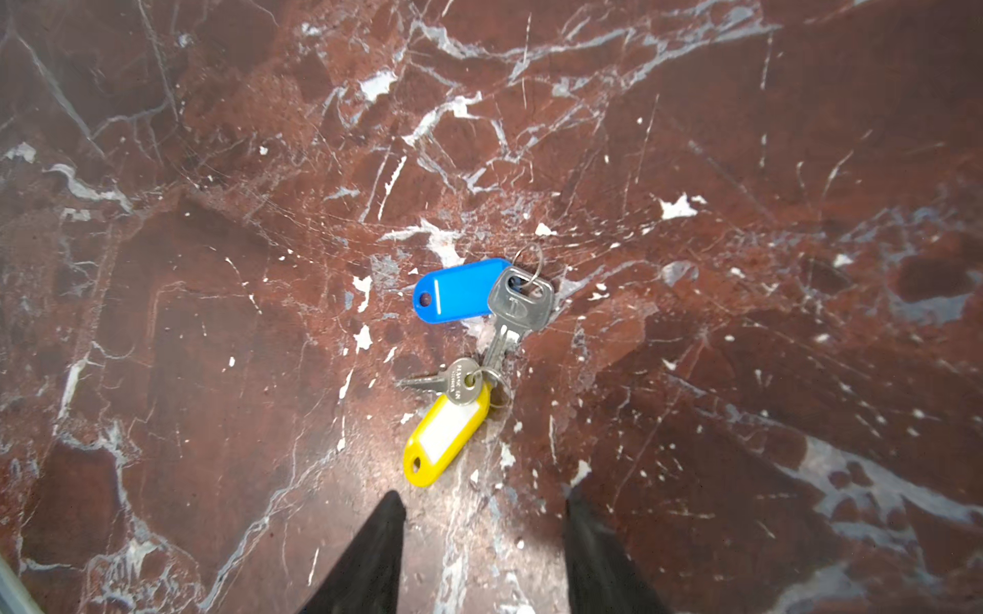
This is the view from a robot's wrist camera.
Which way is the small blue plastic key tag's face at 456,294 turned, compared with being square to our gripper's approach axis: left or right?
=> left
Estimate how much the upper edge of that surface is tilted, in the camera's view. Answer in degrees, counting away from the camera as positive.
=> 10
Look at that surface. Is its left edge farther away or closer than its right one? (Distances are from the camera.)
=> farther away
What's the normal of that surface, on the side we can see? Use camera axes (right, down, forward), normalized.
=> x=-0.28, y=-0.13, z=-0.95
